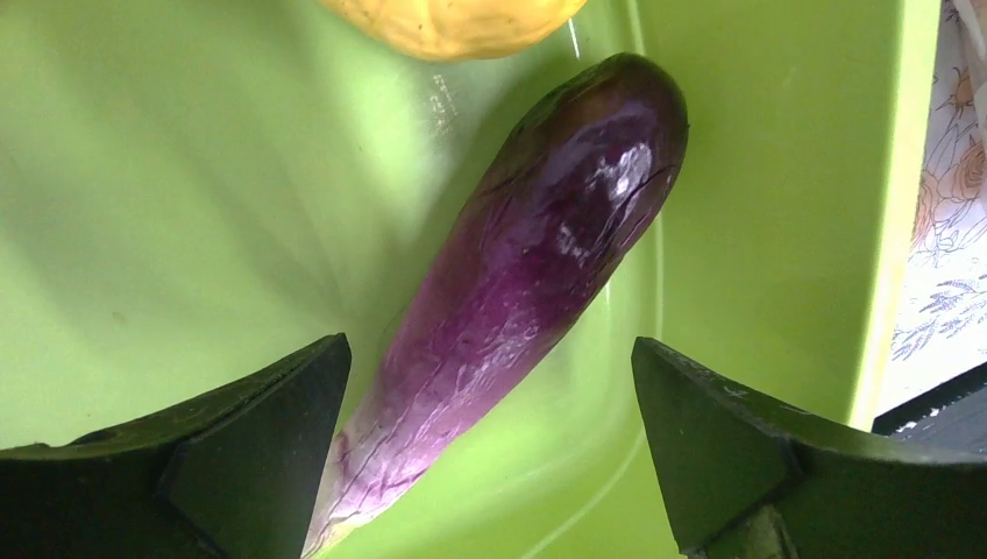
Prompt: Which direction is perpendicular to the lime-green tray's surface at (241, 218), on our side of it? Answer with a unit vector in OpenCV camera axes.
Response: x=0.24, y=0.34, z=-0.91

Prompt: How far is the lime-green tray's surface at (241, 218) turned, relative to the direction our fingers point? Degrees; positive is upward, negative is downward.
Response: 29

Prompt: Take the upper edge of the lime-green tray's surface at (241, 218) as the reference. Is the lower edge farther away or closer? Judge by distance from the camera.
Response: Farther away

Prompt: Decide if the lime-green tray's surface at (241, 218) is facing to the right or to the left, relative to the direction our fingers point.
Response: To the right

